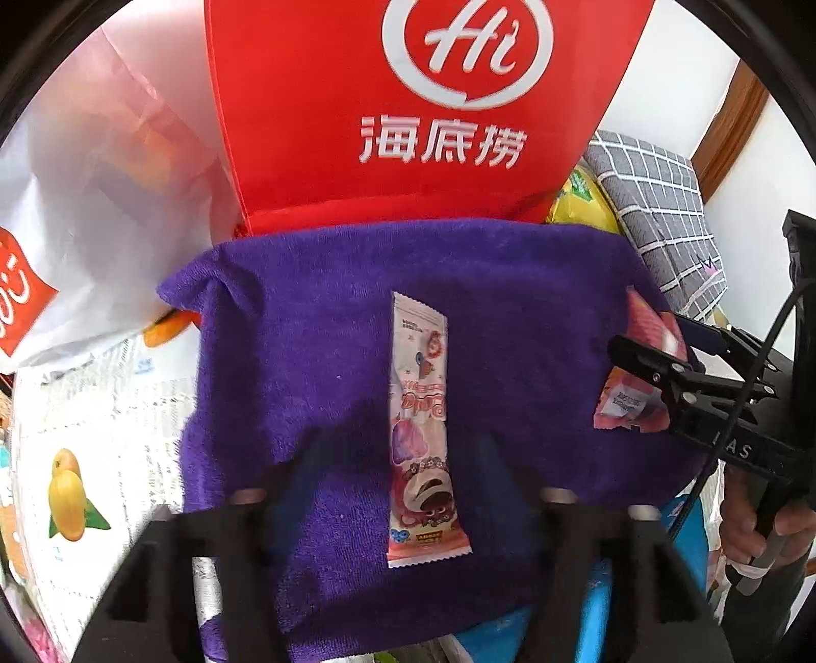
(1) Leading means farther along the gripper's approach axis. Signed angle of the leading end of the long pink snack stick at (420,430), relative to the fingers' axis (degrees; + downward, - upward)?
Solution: -56
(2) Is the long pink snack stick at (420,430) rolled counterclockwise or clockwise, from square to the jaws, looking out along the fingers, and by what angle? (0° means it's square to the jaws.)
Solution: 2° CCW
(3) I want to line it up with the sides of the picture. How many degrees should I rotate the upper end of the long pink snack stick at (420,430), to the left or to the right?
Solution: turn it 2° right
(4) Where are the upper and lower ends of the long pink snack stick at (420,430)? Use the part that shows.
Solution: (414,291) and (425,566)
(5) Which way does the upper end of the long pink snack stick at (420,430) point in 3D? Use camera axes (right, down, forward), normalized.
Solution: [-0.04, -0.92, 0.39]
